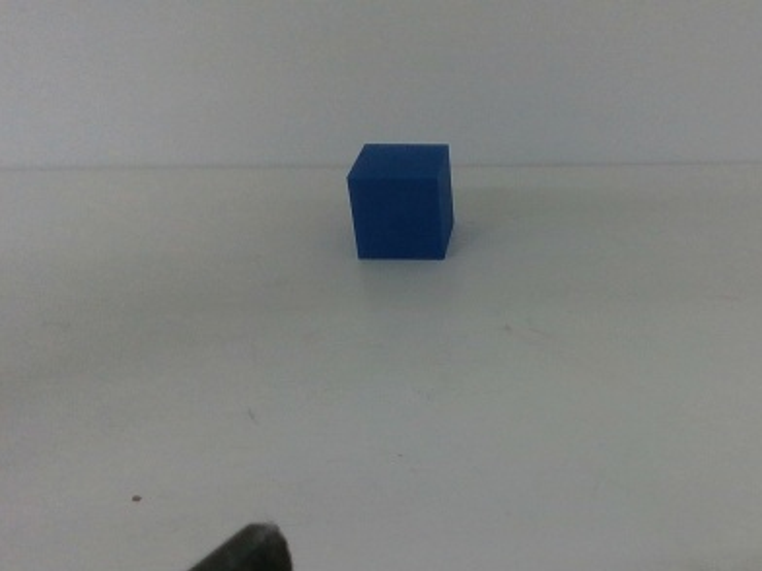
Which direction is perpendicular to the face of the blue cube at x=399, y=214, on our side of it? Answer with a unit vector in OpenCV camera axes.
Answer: (-0.15, 0.58, -0.80)
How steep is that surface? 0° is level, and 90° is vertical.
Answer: 85 deg
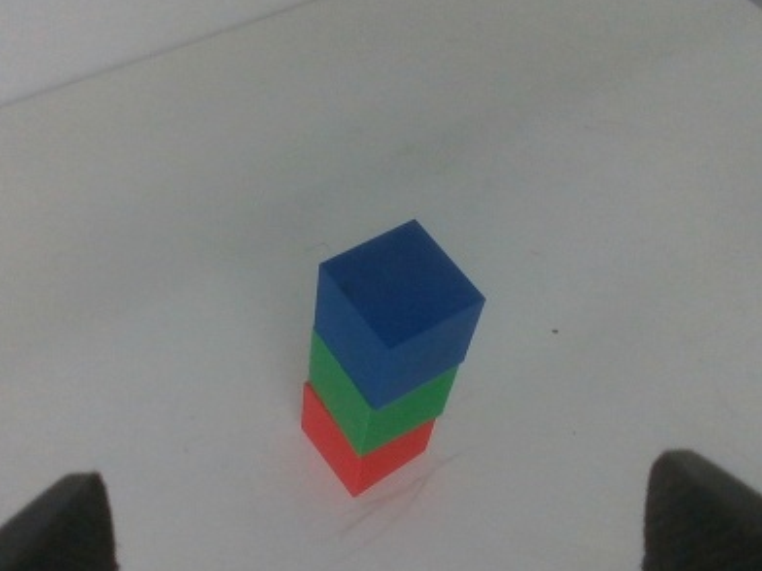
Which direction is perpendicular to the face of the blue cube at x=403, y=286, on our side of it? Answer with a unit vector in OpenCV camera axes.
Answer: (0.08, -0.56, -0.83)
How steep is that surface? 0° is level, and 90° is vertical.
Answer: 6 deg
